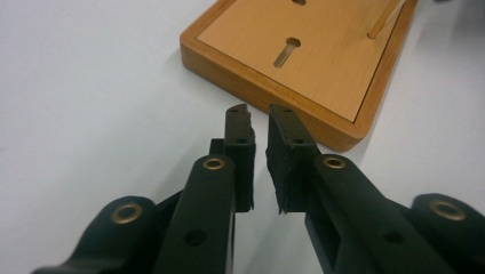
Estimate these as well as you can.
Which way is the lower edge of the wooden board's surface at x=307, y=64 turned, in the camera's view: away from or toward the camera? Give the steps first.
Normal (right, down, forward): [0.12, -0.46, -0.88]
Result: toward

